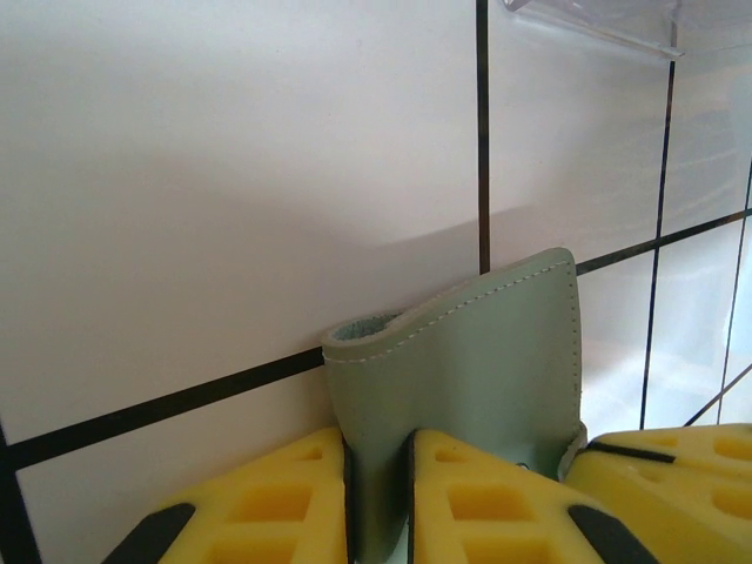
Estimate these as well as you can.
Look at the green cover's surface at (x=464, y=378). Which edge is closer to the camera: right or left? Left.
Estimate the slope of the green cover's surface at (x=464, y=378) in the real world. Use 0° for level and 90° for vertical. 2 degrees.
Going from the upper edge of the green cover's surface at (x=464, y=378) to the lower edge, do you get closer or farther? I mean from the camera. Farther.
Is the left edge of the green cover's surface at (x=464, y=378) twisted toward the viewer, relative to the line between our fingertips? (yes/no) Yes.
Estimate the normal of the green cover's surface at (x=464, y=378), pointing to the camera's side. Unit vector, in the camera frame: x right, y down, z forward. x=0.58, y=0.14, z=-0.80
